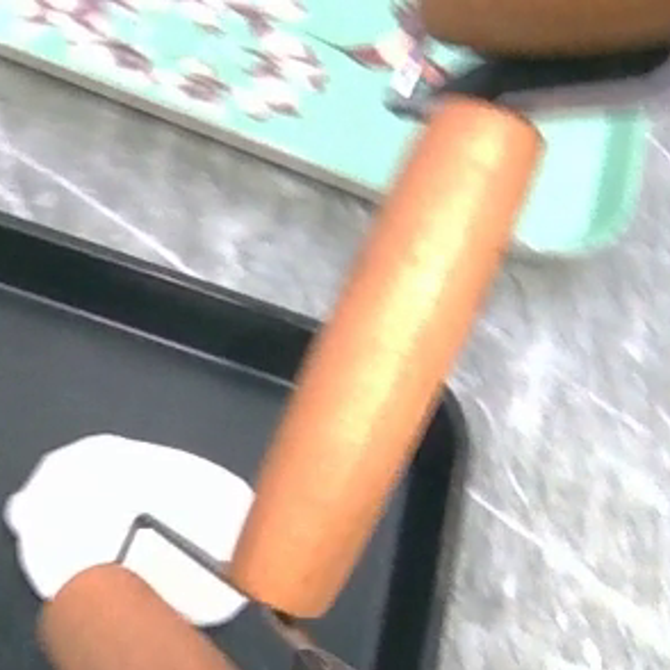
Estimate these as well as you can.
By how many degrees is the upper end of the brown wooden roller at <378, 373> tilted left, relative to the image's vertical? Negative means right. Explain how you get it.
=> Ends: upper <503, 108>; lower <268, 604>
Result: -25
